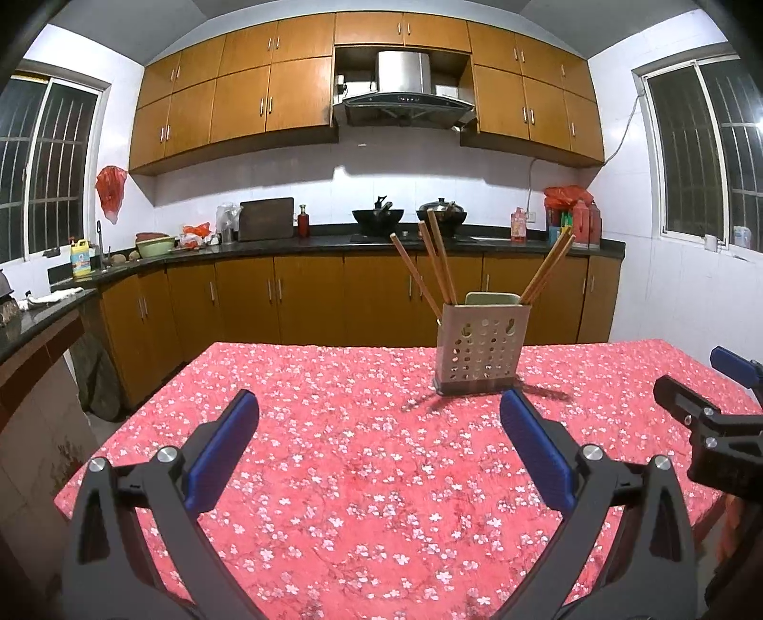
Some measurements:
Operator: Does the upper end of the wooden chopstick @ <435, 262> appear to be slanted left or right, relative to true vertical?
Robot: left
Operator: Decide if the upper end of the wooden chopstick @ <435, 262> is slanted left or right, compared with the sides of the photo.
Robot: left
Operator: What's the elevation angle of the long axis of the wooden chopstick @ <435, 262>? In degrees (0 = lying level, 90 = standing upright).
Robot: 65 degrees
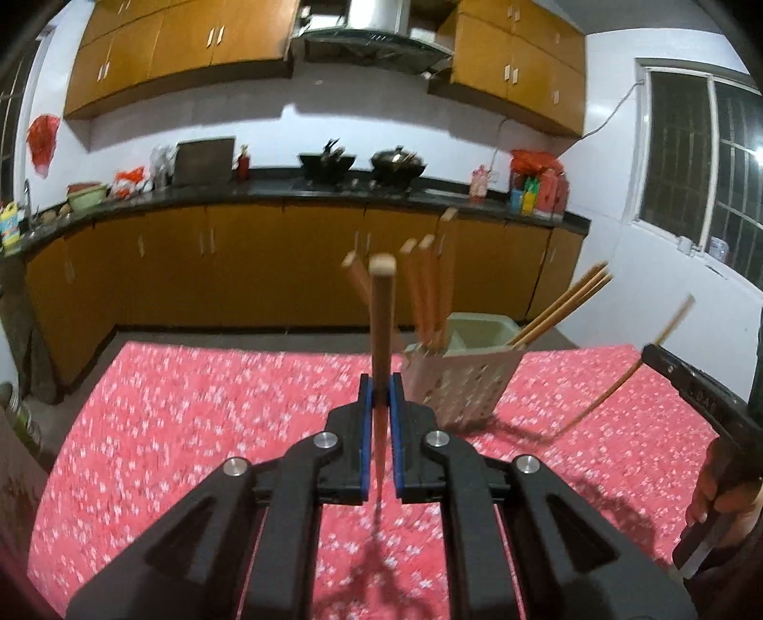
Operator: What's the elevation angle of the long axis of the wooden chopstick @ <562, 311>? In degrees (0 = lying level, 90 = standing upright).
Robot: 63 degrees
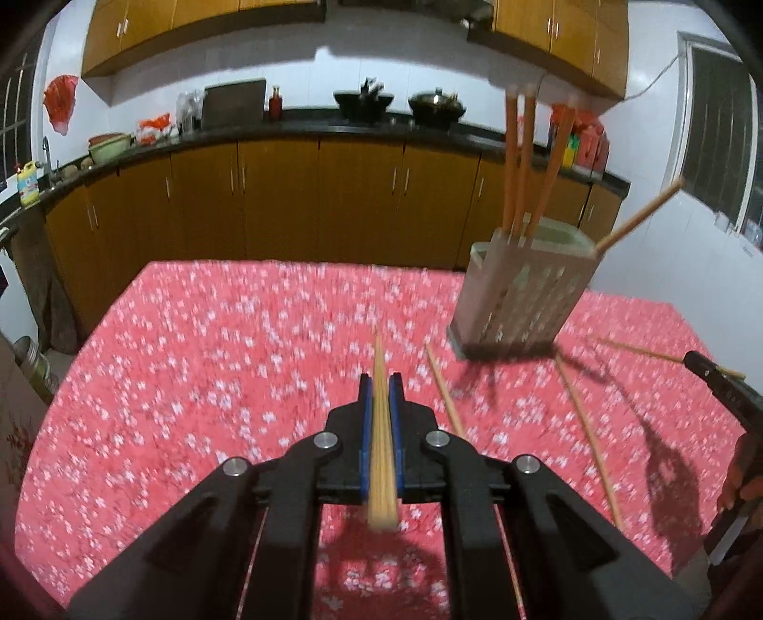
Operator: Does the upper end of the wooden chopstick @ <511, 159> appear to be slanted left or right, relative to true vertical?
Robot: left
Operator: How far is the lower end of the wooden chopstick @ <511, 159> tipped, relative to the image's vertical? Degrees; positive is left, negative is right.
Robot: 2
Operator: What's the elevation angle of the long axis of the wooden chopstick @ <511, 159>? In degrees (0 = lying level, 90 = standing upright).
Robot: 66 degrees
